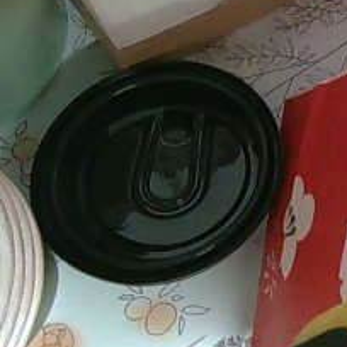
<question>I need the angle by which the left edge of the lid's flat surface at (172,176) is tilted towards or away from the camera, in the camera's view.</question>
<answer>away by 5 degrees</answer>
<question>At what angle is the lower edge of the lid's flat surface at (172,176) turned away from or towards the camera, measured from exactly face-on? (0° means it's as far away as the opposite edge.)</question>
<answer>towards by 3 degrees</answer>
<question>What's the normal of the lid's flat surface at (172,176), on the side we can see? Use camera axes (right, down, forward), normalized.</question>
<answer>(-0.08, -0.05, -1.00)</answer>
